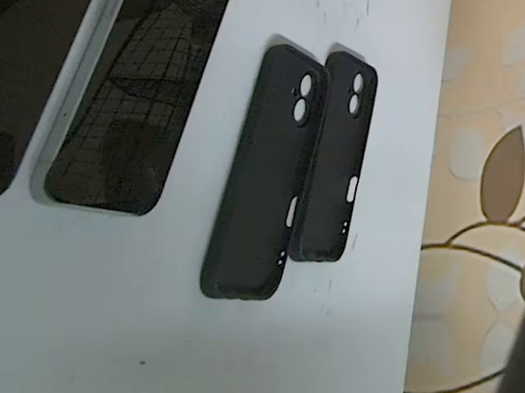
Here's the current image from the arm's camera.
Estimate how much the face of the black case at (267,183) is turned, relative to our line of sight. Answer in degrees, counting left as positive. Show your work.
Normal (right, down, forward): (0.85, 0.05, -0.52)
Result: -59
